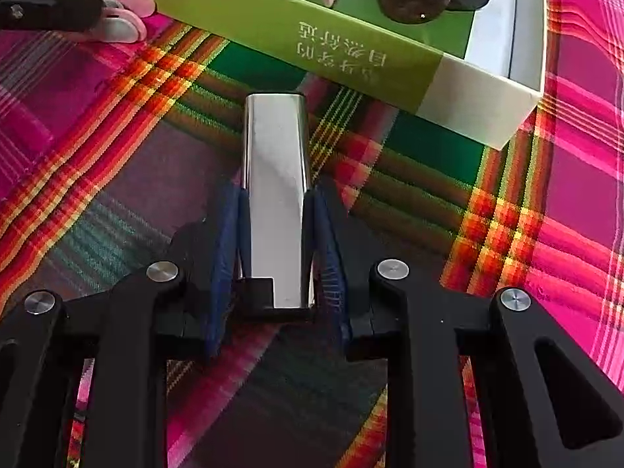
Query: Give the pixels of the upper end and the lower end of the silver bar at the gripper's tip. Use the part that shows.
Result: (271, 93) and (279, 316)
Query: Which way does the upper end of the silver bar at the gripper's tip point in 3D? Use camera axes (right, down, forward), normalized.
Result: x=-0.07, y=-0.95, z=0.29
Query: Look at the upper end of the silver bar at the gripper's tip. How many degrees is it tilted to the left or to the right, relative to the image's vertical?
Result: 2° left
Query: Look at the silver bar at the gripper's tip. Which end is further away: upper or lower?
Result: upper
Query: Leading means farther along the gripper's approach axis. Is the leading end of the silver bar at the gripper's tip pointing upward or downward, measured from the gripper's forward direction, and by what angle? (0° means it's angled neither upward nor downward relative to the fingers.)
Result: 38° up
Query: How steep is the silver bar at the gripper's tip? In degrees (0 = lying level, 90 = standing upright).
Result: 0°
